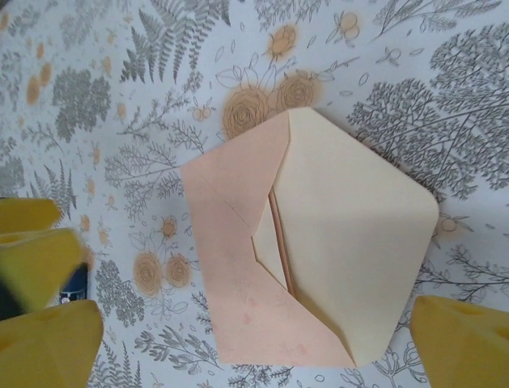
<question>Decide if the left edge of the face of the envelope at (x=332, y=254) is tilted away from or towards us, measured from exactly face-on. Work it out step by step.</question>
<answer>Normal (right, down, forward): (-0.53, 0.01, -0.85)
Result: Away from us</answer>
